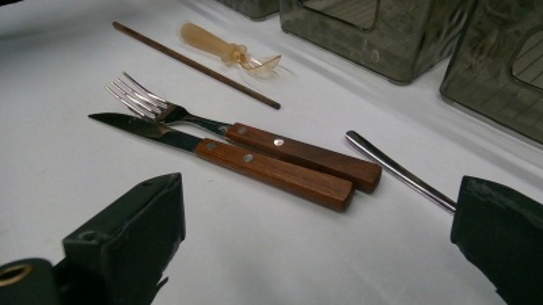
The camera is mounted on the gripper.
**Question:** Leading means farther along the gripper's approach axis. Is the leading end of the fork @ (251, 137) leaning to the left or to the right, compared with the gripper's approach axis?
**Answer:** To the left.

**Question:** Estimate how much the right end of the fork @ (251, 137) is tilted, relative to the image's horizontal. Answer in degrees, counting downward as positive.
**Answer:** 17

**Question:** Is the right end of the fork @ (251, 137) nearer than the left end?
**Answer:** Yes.

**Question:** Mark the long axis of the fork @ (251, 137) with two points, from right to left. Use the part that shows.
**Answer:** (380, 177) and (104, 93)

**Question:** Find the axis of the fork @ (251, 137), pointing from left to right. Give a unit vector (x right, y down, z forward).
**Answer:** (0.84, 0.27, -0.47)

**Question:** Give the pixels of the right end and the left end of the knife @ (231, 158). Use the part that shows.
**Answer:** (351, 199) and (91, 109)

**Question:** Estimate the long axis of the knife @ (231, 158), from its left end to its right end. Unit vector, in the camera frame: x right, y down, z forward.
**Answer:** (0.85, 0.27, -0.44)

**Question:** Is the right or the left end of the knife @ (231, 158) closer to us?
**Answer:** The right end.

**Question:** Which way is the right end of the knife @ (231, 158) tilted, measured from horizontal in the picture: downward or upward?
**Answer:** Downward.

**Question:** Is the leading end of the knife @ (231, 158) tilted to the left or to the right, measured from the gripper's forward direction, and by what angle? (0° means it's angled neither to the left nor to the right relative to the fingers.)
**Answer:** To the left by 62 degrees.

